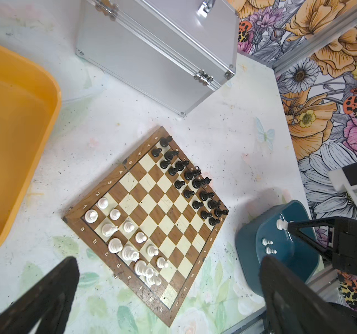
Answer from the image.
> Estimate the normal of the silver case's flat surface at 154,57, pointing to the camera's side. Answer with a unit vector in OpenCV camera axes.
[-0.18, 0.91, -0.38]
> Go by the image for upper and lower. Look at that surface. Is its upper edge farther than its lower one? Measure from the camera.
no
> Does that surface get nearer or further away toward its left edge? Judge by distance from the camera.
further away
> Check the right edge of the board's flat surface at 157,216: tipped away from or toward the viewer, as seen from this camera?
away
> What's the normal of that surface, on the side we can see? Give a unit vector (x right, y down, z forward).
[0.54, -0.23, -0.81]
